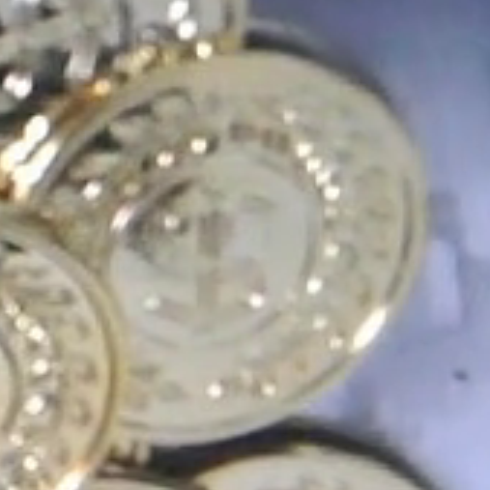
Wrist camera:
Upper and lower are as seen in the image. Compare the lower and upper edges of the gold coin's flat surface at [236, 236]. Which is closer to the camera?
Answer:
upper
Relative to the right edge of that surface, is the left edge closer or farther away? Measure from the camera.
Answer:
closer
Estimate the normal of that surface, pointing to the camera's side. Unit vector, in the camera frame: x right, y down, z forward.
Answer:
[0.37, 0.39, -0.85]
